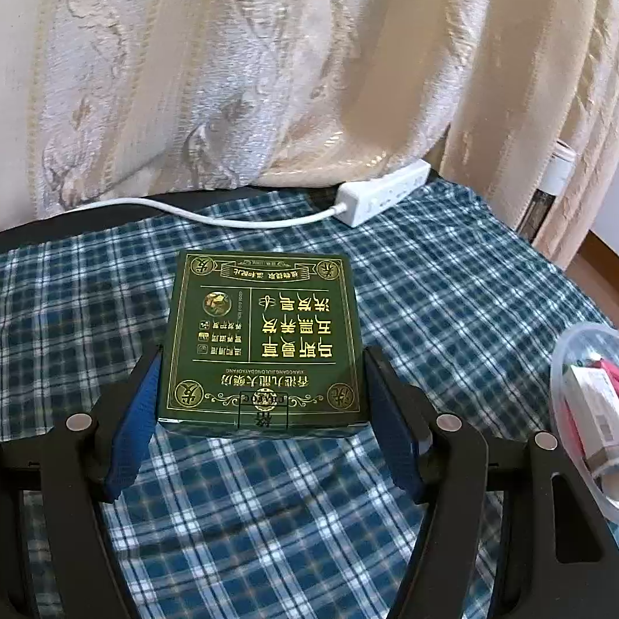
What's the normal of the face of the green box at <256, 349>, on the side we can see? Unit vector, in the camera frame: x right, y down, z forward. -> x=0.17, y=-0.47, z=-0.87
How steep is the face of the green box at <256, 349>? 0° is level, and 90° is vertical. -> 13°
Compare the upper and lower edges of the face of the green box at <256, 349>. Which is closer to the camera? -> the lower edge
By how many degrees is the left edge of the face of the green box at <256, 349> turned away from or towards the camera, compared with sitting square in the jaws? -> towards the camera by 3°
